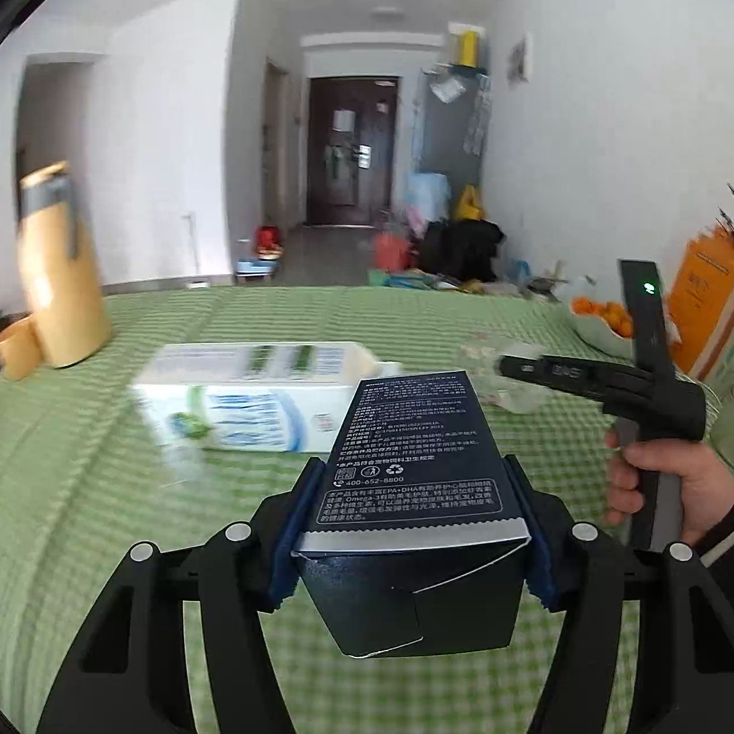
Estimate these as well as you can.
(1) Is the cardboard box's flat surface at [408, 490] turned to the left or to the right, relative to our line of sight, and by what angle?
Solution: left by 7°
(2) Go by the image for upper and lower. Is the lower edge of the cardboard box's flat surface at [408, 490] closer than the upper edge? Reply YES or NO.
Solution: YES
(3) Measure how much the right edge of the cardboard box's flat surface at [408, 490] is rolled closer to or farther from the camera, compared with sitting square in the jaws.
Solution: closer by 5°
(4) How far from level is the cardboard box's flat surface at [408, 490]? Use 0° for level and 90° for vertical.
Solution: 18°
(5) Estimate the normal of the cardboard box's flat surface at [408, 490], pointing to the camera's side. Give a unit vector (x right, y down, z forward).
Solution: (-0.10, -0.95, -0.28)
